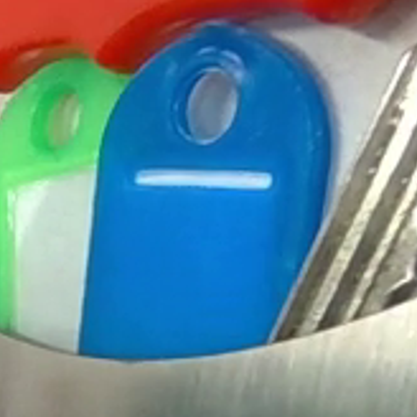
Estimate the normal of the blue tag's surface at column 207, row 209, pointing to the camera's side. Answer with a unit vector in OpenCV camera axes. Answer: [-0.65, -0.07, -0.76]
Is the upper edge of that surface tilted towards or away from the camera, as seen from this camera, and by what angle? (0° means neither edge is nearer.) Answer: 5° away.
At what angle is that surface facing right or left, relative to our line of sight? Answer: 40° left.
